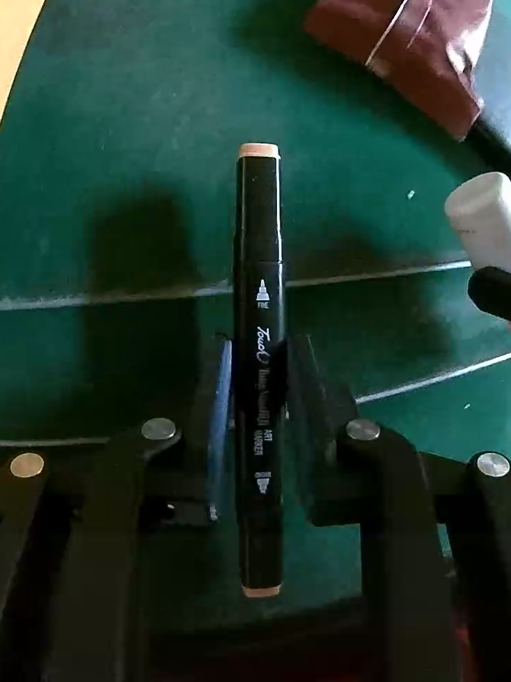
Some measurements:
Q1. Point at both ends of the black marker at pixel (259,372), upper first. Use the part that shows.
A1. (257,143) and (260,597)

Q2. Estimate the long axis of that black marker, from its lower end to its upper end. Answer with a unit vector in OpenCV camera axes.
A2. (-0.01, -1.00, -0.04)

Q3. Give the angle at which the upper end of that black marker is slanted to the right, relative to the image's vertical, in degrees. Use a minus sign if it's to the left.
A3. 0

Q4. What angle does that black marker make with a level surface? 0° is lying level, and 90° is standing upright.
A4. 1 deg

